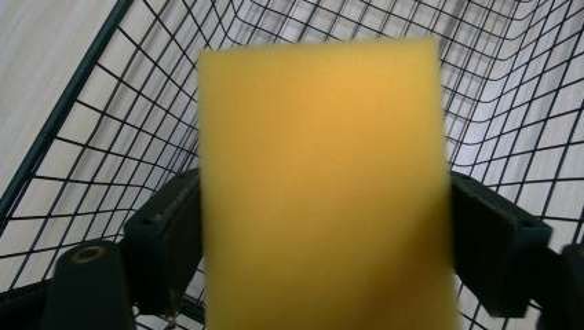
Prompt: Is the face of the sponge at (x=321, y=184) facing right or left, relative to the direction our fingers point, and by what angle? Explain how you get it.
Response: Normal (right, down, forward): (0.01, -0.01, -1.00)
Fingers: (0.00, -0.30, 0.95)
Result: 0°

